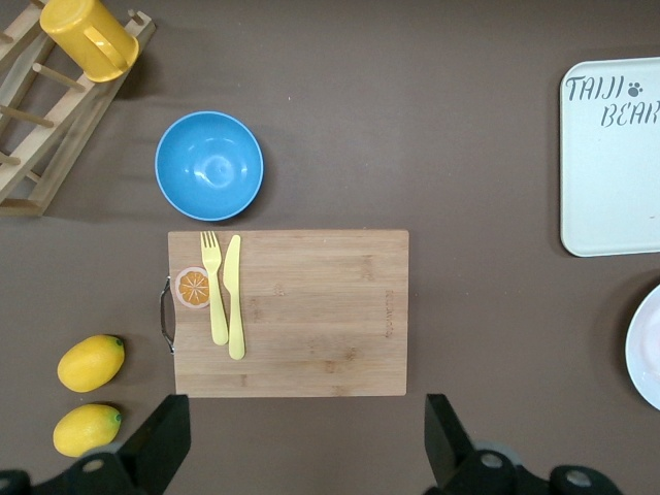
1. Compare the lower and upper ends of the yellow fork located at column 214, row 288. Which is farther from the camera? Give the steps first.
Ends: upper column 208, row 231; lower column 221, row 345
Axis, lower to upper (right, down, forward): [-0.09, -0.99, -0.08]
Result: lower
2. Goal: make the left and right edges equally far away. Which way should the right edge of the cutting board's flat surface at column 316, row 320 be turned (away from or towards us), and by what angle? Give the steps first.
Normal (right, down, forward): [0.00, 0.09, -1.00]
Result: turn it 2 degrees away from us
